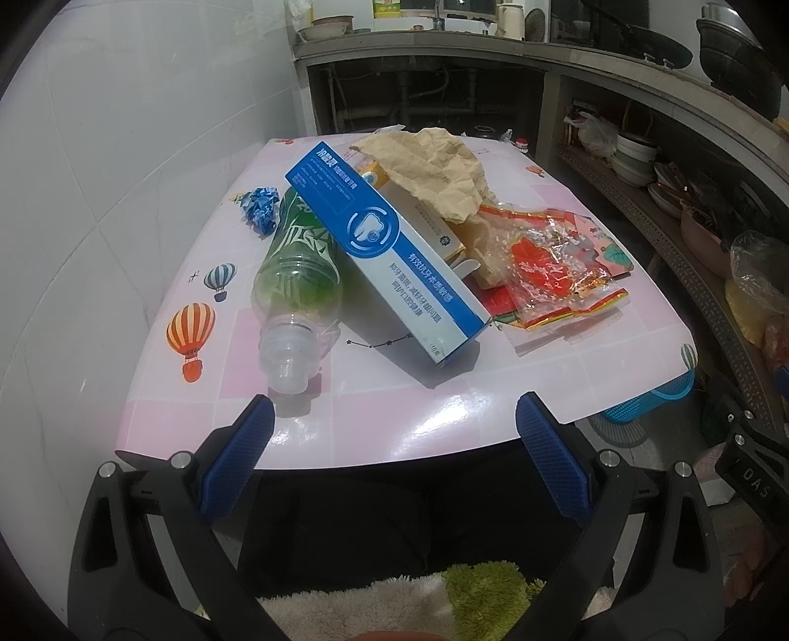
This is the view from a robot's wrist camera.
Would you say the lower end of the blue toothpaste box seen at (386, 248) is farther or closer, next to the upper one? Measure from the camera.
Closer
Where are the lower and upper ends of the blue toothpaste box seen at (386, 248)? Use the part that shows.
(466, 345) and (305, 155)
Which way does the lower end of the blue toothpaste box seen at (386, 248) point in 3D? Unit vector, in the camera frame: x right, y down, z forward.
[0.60, 0.77, -0.20]
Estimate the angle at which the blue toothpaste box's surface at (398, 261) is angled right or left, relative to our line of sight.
Left by 14 deg
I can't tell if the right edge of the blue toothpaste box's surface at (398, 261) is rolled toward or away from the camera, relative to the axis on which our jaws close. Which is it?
Toward
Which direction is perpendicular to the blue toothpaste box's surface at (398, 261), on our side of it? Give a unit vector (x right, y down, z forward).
[-0.25, -0.06, -0.97]
